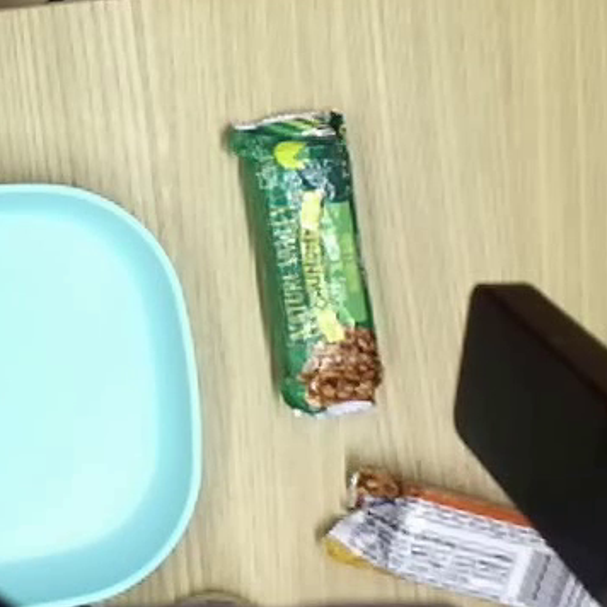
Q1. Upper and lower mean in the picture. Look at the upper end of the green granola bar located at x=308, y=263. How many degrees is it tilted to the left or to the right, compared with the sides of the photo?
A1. 9 degrees to the left.

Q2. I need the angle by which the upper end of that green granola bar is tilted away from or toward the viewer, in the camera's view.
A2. 8 degrees toward the viewer.

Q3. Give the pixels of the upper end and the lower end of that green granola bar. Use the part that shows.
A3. x=284, y=114 and x=332, y=415

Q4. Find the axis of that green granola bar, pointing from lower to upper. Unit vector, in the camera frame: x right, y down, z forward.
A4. [-0.14, -0.98, -0.17]

